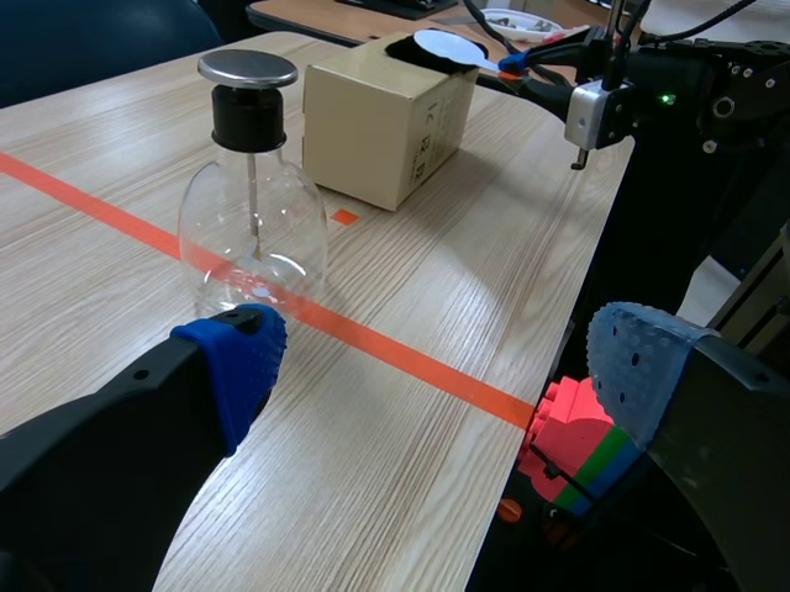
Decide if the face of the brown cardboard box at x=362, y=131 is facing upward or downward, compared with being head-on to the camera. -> down
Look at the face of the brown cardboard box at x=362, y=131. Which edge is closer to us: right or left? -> right
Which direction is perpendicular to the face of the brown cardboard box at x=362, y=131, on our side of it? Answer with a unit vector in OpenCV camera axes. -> (-0.43, 0.56, -0.71)
